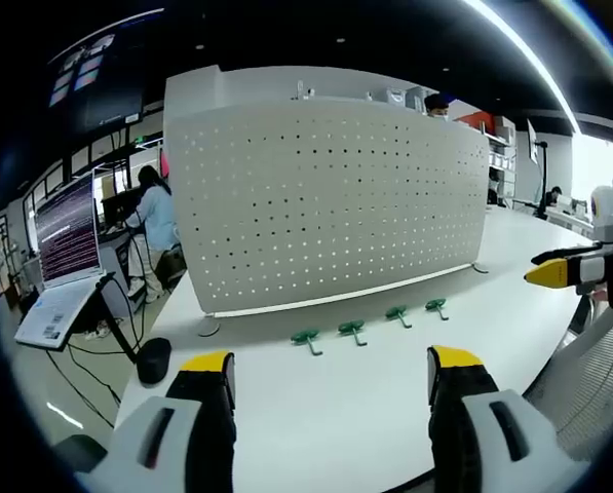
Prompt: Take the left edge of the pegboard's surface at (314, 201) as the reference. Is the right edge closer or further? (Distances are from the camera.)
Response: further

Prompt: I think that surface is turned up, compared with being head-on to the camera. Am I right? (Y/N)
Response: N

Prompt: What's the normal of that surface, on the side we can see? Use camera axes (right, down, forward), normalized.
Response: [0.18, 0.33, -0.93]

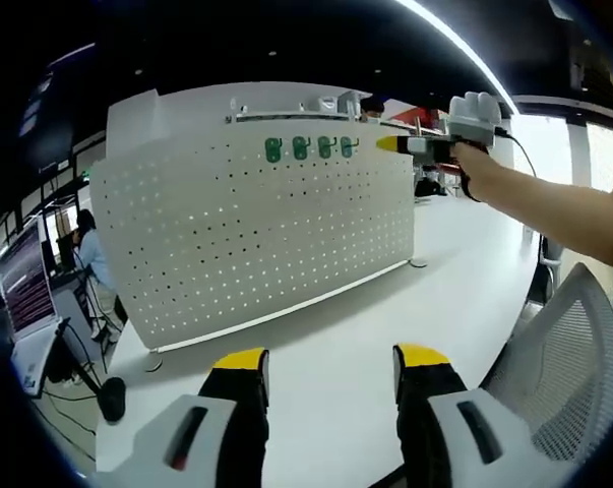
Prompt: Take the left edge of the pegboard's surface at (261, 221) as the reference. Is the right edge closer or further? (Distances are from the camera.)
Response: further

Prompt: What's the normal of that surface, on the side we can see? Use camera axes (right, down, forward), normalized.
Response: [0.42, 0.23, -0.88]

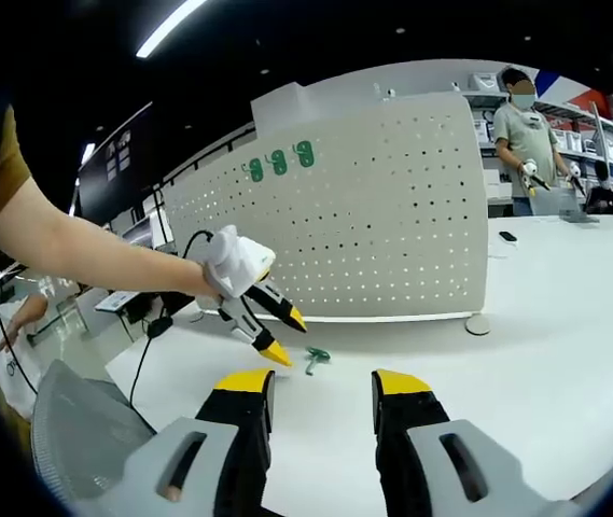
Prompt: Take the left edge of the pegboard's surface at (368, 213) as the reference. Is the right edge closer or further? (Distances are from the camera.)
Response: closer

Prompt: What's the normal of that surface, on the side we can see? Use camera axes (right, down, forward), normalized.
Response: [-0.40, 0.35, -0.85]

